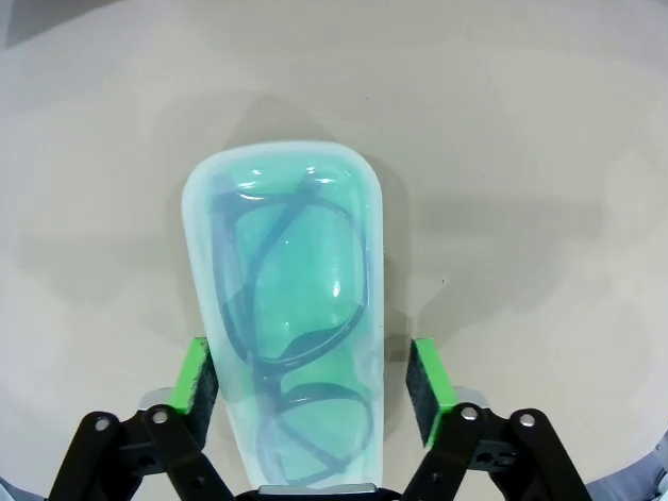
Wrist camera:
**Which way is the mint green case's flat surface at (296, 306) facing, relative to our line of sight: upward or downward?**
down

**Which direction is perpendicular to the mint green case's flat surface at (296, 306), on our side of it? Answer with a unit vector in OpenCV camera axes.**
[0.08, 0.23, -0.97]

